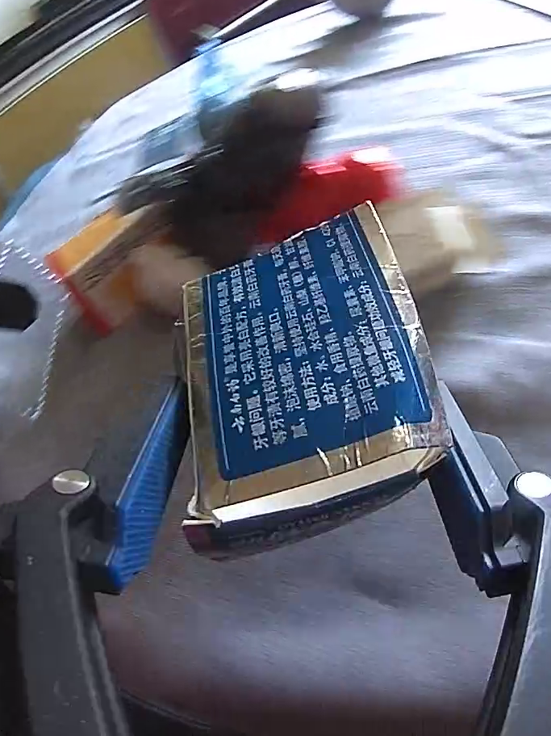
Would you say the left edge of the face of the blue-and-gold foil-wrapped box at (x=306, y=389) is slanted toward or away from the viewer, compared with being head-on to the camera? away
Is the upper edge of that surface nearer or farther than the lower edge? farther
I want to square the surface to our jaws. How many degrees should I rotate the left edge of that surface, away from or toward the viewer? turn it toward the viewer by 16°
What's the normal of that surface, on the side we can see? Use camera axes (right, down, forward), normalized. x=-0.31, y=-0.51, z=-0.81
